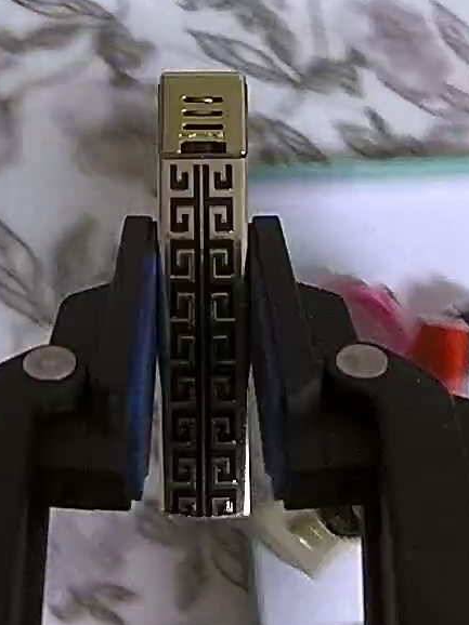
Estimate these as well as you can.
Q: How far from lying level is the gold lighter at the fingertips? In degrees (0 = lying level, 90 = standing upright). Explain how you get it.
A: Ends: upper column 196, row 71; lower column 209, row 516
Axis, lower to upper (right, down, forward): (-0.03, -1.00, -0.07)
Up: (0.21, -0.21, -0.95)
Result: 16°
